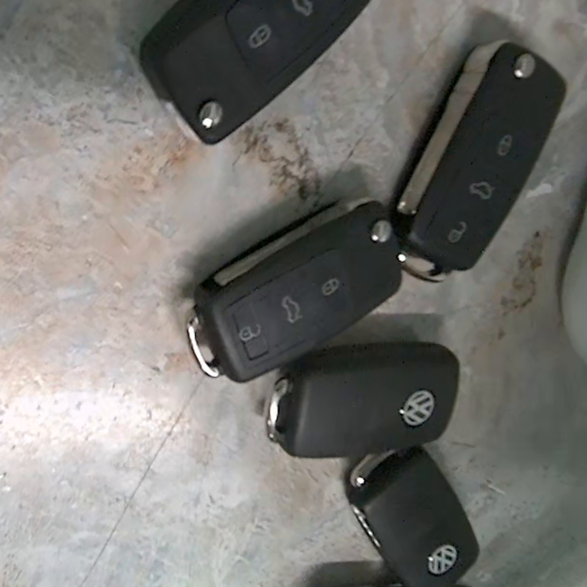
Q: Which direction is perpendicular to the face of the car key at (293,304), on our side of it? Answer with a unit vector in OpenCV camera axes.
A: (0.47, 0.29, -0.83)
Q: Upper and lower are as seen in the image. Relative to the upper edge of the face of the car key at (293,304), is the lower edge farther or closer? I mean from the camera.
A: farther
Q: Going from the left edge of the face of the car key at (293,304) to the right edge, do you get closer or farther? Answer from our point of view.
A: farther
